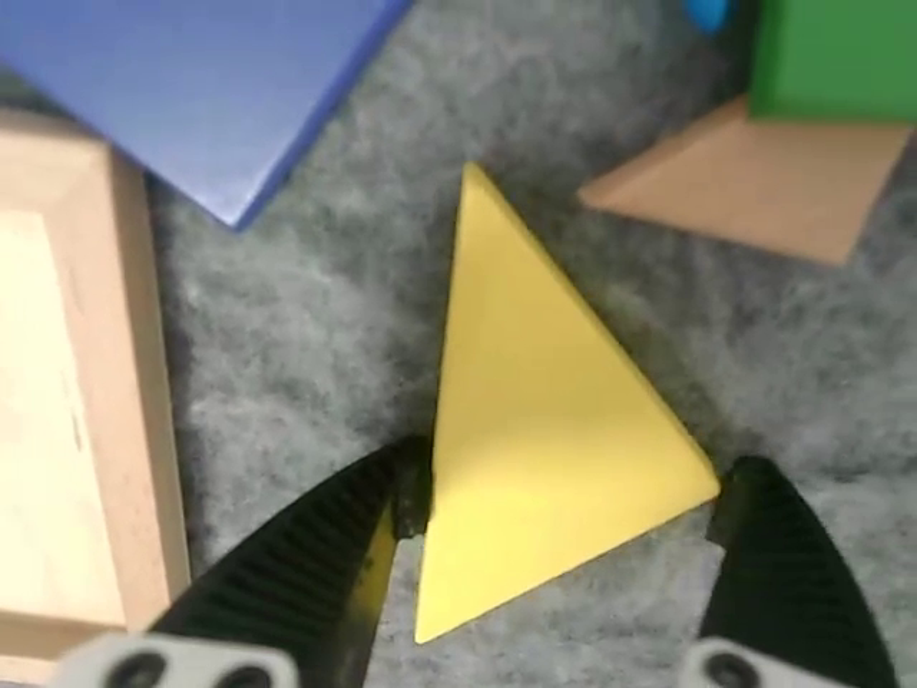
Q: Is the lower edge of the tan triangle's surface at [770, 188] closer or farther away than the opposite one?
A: farther away
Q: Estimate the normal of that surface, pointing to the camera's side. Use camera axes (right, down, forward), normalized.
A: x=-0.06, y=0.51, z=-0.86
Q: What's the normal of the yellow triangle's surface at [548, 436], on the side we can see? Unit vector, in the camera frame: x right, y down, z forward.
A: x=-0.07, y=0.47, z=-0.88
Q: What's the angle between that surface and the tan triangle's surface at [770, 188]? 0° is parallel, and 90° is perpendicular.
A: 3 degrees
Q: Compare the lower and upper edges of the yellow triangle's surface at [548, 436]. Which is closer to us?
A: the upper edge
